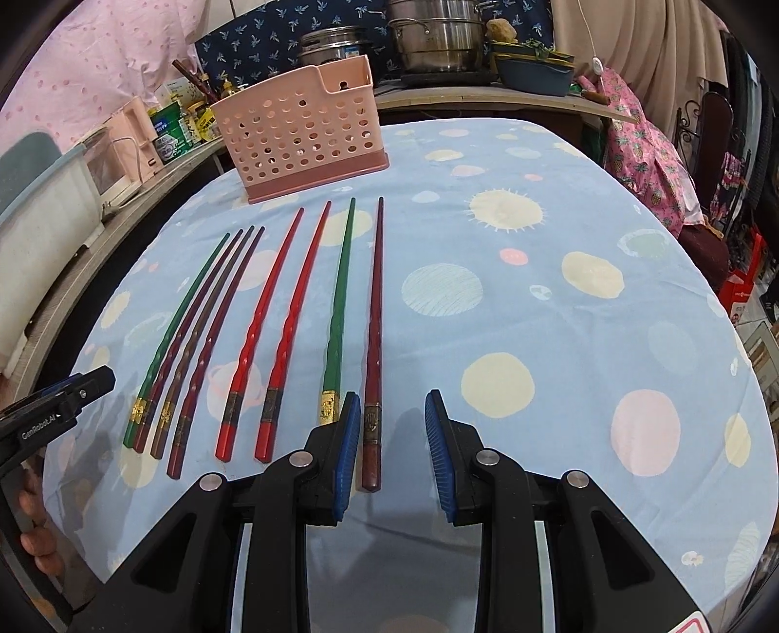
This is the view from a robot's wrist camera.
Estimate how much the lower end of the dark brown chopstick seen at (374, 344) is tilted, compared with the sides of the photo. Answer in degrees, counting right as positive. -2
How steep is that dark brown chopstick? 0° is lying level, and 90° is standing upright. 0 degrees.
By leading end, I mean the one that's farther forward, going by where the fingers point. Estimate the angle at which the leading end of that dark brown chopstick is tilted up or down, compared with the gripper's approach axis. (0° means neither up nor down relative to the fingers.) 36 degrees up.
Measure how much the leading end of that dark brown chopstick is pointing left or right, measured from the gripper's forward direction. 0 degrees.
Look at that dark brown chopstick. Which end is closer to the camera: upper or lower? Lower.
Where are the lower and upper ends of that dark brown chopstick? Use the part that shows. (370, 492) and (381, 196)
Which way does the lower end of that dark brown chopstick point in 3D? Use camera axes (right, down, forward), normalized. (0.00, 0.76, -0.65)
